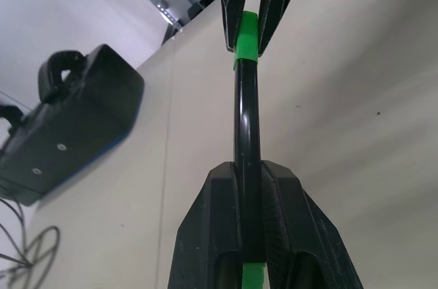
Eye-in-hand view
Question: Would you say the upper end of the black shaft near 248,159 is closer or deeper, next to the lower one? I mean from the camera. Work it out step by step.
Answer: Ends: upper 241,59; lower 255,262
Axis, lower to upper (right, down, forward): (0.00, -0.84, 0.54)
Result: Deeper

